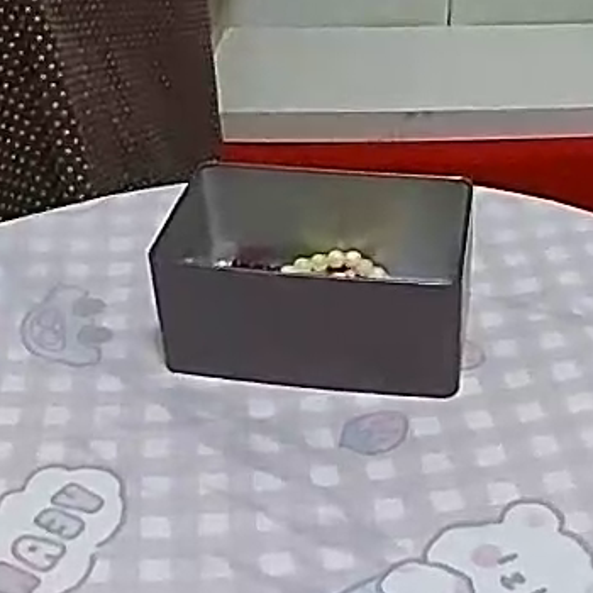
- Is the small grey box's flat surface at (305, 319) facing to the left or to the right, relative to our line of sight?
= Left.
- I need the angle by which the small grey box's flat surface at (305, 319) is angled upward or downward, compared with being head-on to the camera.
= Down by 38 degrees.
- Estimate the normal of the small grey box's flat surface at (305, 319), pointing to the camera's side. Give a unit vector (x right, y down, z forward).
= [-0.20, 0.59, -0.78]
